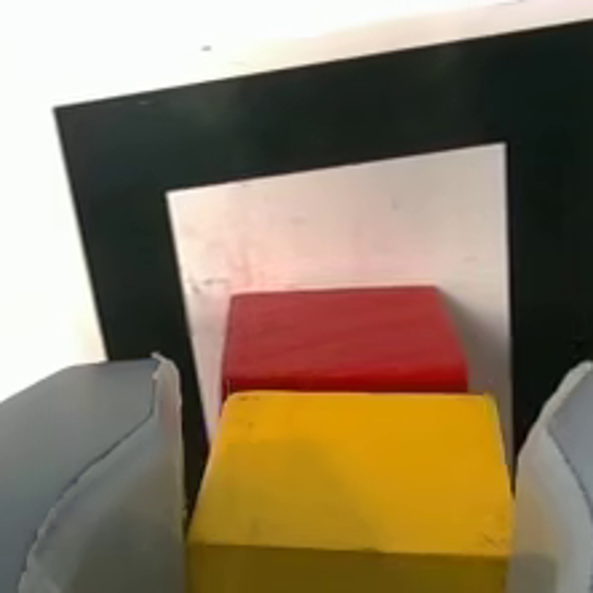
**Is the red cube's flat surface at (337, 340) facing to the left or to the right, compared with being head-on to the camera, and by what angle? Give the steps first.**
Normal (right, down, forward): [-0.04, -0.96, -0.27]
Result: left by 4 degrees

